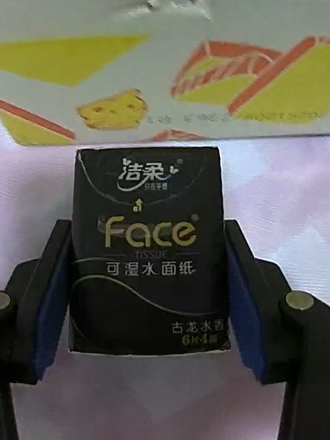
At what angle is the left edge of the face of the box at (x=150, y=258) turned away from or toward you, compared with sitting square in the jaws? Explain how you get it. Normal (right, down, forward): (0.02, -0.20, -0.98)
Line between the fingertips: (1.00, 0.00, 0.06)
Result: 2° away from me
